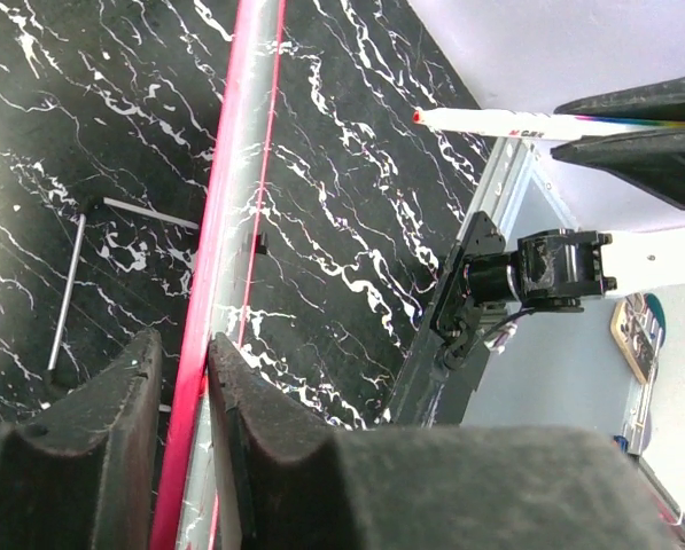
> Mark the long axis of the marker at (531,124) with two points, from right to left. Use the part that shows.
(683,128) and (413,120)
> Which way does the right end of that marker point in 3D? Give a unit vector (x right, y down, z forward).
(0.93, 0.00, 0.37)
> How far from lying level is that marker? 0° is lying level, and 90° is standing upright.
25°
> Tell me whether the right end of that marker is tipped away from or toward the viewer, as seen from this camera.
Away
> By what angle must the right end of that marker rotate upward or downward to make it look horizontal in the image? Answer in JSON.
{"turn": "up", "degrees": 2}
